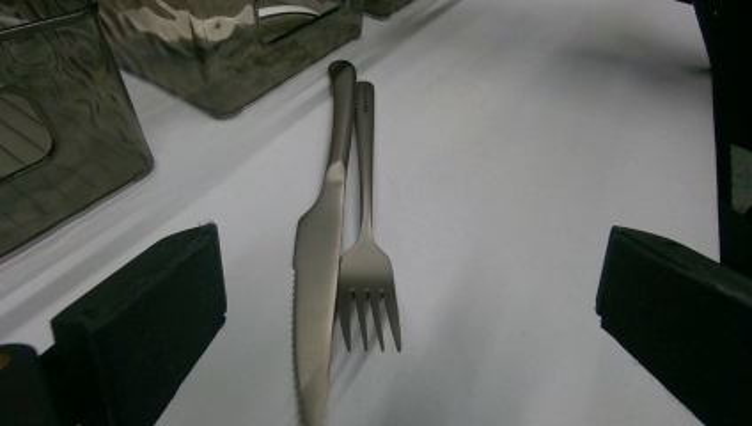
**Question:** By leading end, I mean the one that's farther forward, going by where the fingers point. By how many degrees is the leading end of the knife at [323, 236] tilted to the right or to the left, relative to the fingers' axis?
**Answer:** 3° to the right

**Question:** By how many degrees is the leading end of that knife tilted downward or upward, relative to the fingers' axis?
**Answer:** 33° upward

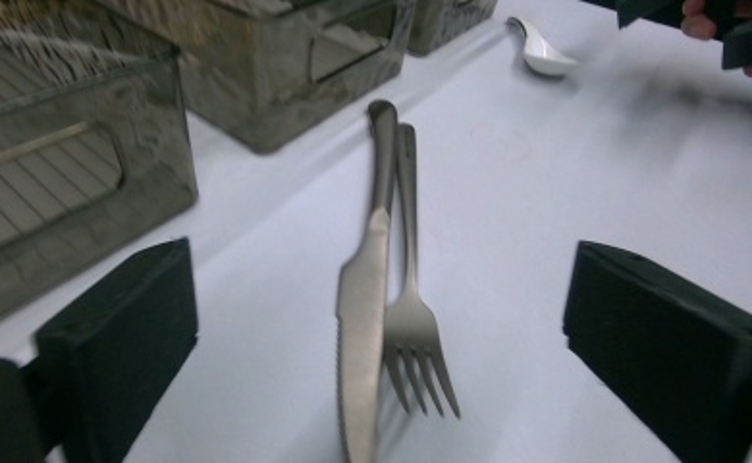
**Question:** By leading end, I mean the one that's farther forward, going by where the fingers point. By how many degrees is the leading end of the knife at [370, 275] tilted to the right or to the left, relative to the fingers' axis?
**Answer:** 10° to the right

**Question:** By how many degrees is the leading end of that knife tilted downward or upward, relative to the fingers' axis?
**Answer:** 32° upward

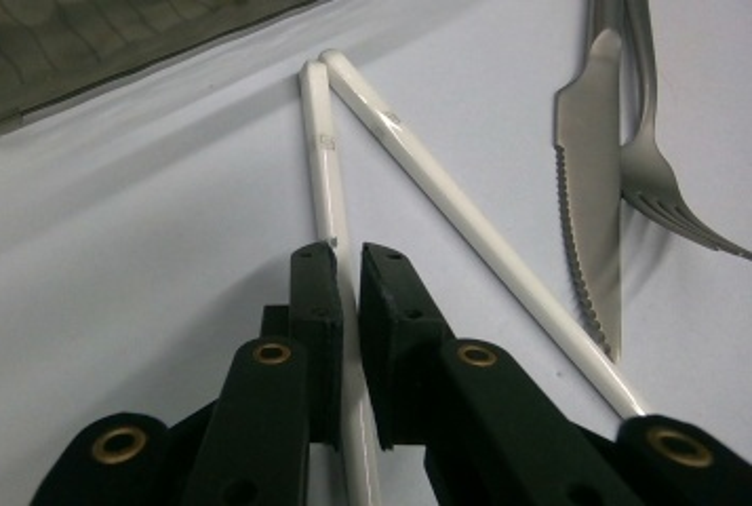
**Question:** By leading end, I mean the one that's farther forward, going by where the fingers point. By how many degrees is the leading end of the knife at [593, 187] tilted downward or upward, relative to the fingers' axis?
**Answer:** 44° upward

